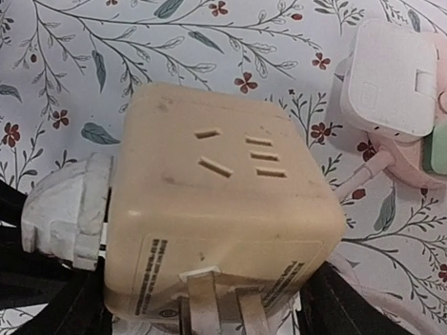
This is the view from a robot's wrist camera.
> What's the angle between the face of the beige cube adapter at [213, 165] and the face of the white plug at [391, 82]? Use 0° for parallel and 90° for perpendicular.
44 deg.
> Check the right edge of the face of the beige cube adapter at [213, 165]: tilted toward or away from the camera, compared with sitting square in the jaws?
Away.
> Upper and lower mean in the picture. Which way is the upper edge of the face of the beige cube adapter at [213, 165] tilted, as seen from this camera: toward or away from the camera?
Away.
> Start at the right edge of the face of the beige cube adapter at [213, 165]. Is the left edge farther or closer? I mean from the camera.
Closer.
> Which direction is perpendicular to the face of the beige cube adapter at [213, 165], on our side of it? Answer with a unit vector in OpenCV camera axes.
[0.28, -0.70, -0.66]
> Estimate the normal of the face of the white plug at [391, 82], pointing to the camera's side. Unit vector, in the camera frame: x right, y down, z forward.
[-0.05, -0.11, -0.99]
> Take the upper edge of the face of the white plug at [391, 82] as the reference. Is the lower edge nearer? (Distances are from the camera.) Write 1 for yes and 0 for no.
1
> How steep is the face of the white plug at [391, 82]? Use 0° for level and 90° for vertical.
1 deg.
